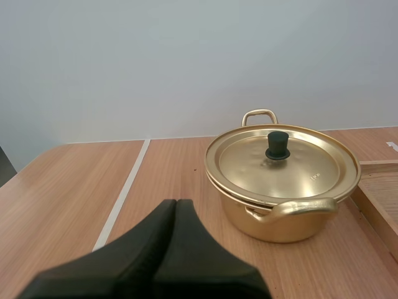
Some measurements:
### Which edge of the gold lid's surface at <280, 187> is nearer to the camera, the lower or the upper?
Lower

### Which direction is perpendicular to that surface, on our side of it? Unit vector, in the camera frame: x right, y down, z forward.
(-0.10, -0.87, -0.48)

